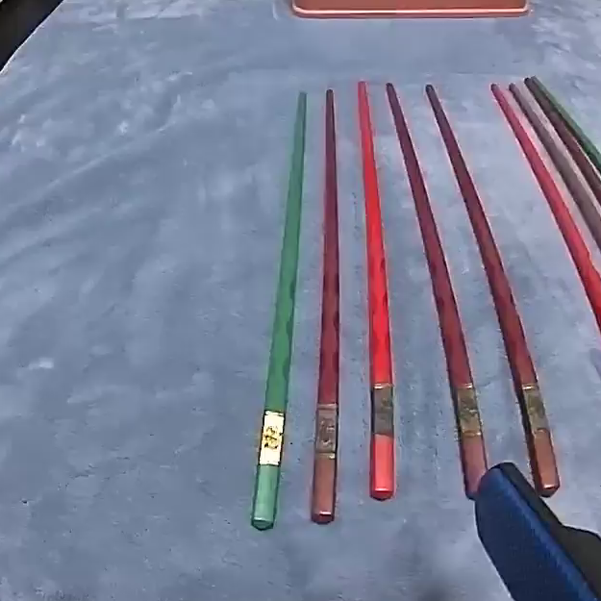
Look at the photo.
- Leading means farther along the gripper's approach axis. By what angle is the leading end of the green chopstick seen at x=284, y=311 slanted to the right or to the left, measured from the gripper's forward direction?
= 9° right
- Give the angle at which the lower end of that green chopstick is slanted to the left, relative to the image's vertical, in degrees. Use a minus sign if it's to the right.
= 5
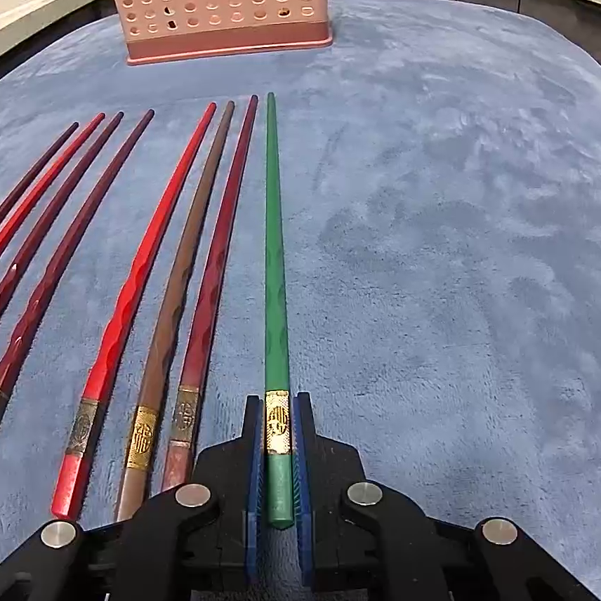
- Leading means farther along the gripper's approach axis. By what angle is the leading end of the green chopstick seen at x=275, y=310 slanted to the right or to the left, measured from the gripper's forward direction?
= 2° left
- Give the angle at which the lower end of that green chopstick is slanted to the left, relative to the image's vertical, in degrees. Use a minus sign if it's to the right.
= -1
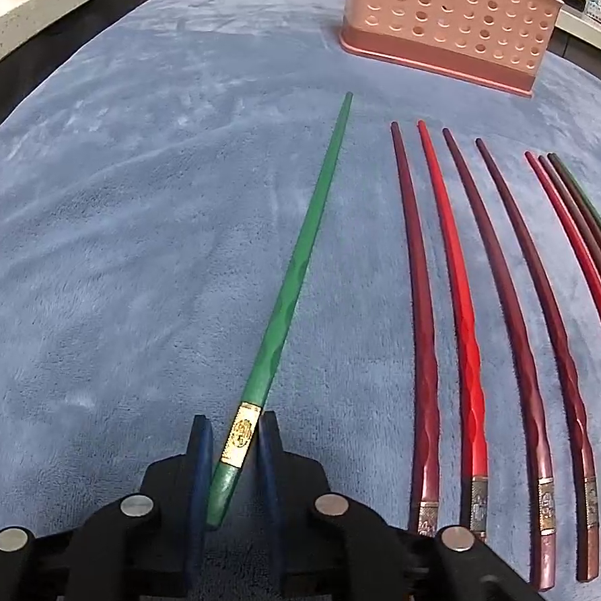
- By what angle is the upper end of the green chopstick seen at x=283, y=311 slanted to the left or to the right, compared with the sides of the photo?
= 18° right
